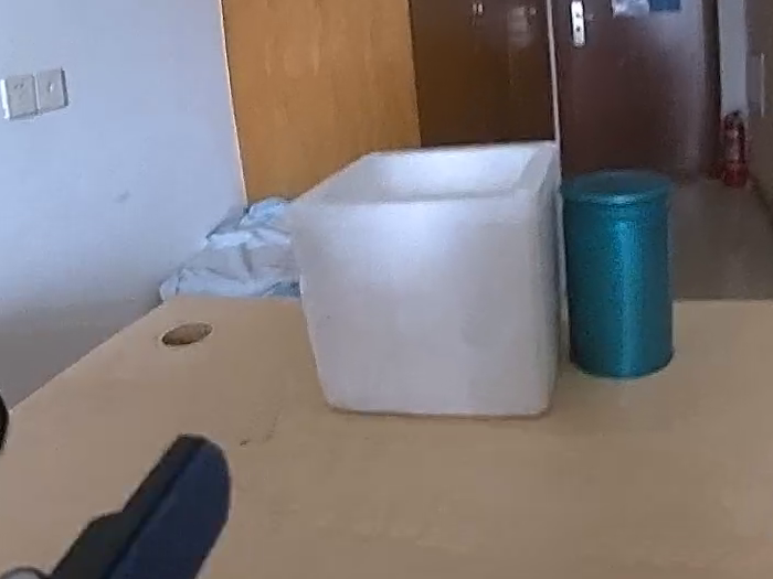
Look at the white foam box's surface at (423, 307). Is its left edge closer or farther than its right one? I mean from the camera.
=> farther
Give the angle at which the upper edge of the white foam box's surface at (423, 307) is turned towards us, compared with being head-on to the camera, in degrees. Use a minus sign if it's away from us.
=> 25
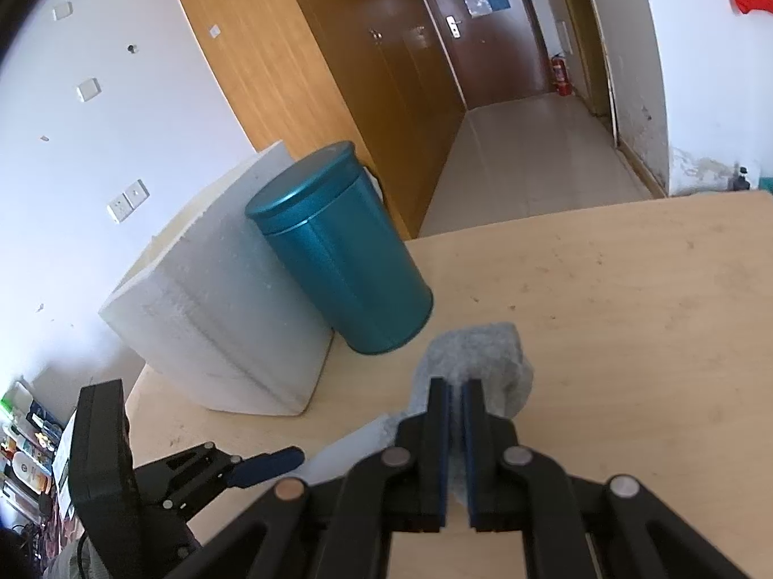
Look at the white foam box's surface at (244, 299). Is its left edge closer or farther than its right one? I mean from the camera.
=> closer
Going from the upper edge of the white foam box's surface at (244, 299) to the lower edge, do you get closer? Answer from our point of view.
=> yes
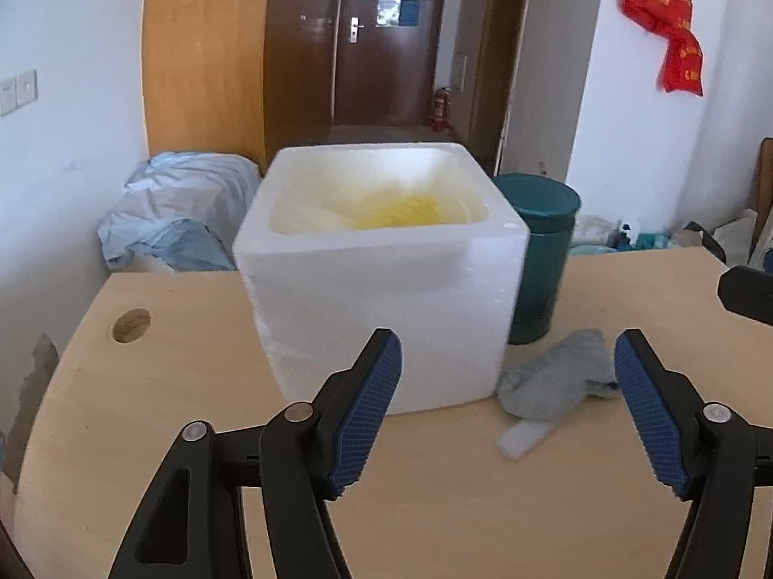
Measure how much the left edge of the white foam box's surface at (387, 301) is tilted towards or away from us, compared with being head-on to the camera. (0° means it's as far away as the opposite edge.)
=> 8 degrees towards us
